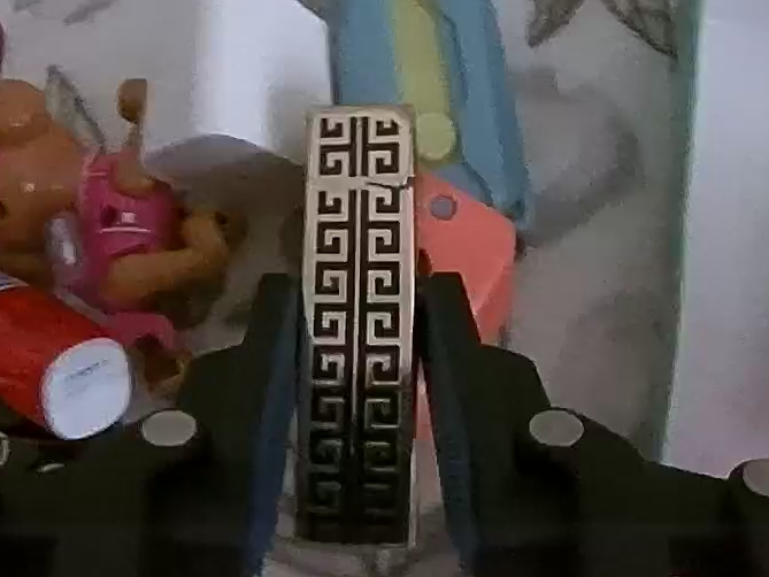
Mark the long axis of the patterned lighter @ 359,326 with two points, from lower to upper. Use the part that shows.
353,544 and 365,106
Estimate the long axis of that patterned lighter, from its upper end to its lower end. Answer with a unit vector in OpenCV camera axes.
(-0.02, 0.99, -0.16)
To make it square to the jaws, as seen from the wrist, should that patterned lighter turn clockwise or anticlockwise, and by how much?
turn it 2 degrees anticlockwise
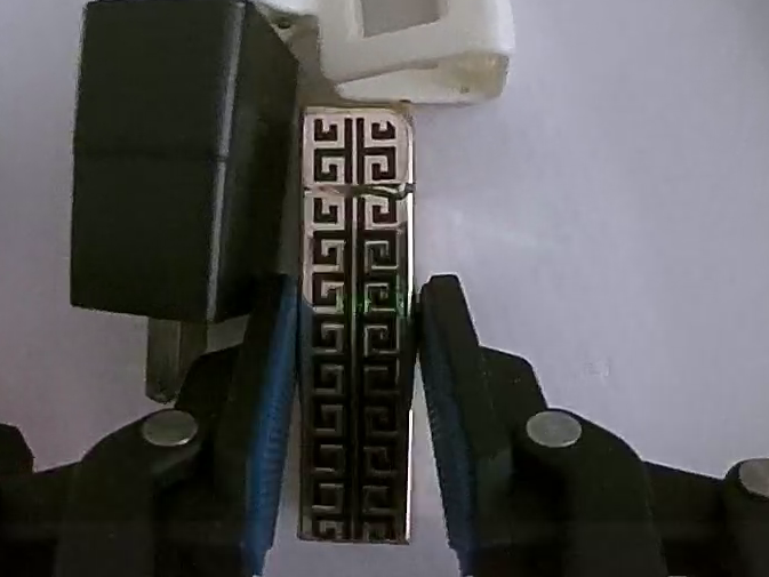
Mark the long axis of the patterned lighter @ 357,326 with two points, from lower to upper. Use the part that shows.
353,544 and 359,107
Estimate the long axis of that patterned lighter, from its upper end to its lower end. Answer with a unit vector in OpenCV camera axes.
(-0.01, 1.00, 0.03)
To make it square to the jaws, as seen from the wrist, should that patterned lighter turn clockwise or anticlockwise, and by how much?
turn it 1 degree anticlockwise
